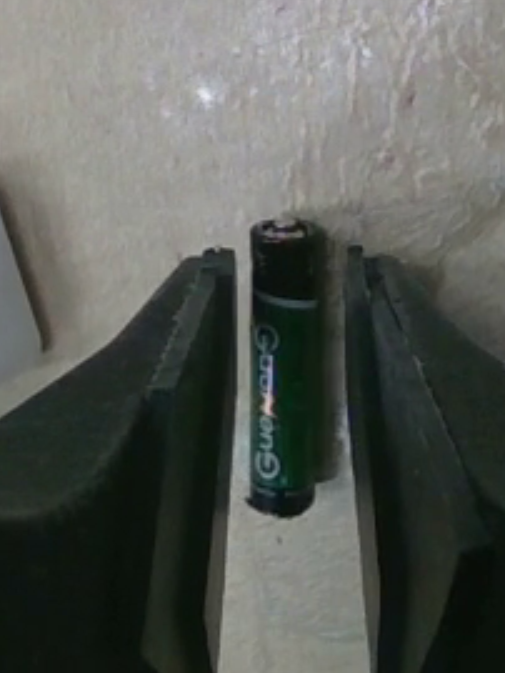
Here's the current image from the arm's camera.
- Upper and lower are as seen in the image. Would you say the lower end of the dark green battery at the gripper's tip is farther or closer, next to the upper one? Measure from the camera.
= farther
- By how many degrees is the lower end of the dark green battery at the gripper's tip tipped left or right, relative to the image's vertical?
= 0 degrees
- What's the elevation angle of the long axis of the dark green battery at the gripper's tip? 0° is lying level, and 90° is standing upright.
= 2 degrees
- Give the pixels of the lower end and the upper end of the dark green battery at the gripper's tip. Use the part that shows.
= (284, 516) and (283, 218)
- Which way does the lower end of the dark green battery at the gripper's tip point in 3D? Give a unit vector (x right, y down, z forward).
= [0.01, 0.94, 0.35]
